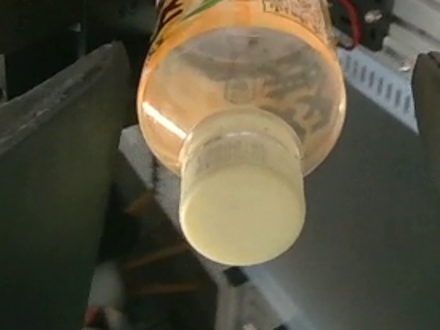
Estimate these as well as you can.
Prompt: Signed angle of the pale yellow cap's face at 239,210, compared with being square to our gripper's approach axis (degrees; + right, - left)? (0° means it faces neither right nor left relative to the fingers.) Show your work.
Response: Normal (right, down, forward): (-0.03, 0.52, -0.86)
Fingers: (0.05, -0.91, 0.40)
Result: 4

